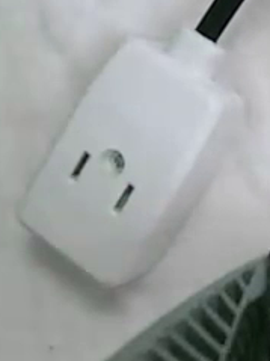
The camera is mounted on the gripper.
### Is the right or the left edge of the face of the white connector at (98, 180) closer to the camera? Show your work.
Normal (right, down, forward): [-0.42, 0.12, -0.90]
Result: The right edge

